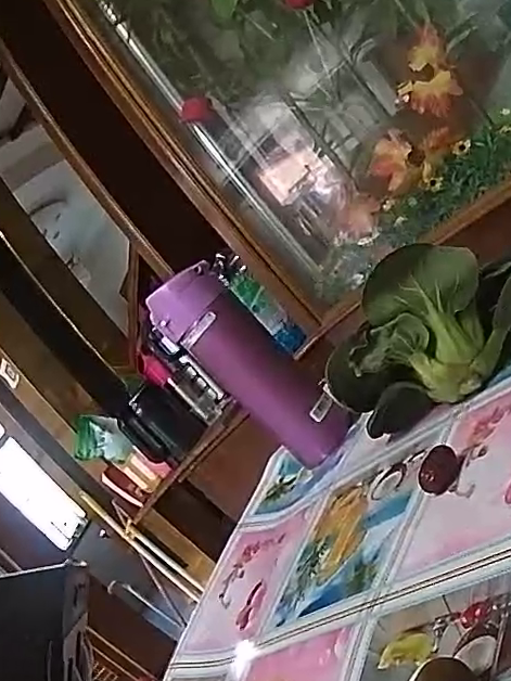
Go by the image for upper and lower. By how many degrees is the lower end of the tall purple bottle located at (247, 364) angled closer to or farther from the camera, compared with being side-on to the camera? Farther by 3 degrees.
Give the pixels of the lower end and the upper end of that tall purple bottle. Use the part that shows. (333, 452) and (167, 275)
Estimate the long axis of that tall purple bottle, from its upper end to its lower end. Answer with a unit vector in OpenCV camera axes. (0.70, 0.71, 0.04)
